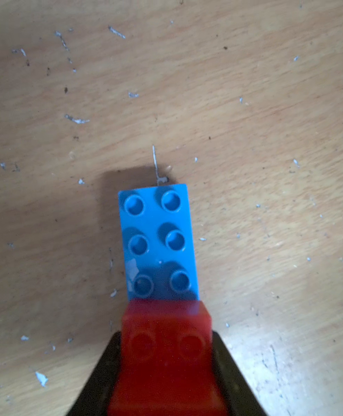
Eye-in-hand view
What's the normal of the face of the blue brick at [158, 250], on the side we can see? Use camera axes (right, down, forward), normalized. x=0.04, y=-0.06, z=-1.00
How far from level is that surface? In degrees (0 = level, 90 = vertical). 2 deg
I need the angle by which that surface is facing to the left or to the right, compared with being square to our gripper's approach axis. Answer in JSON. {"direction": "none", "degrees": 0}
